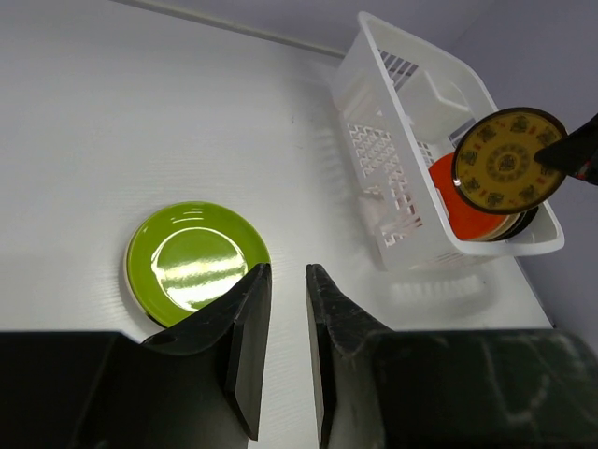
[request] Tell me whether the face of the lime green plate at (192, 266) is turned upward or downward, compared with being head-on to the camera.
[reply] up
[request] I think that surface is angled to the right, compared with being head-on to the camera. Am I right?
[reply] yes
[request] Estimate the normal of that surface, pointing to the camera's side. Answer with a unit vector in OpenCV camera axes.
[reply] (0.52, -0.42, -0.75)
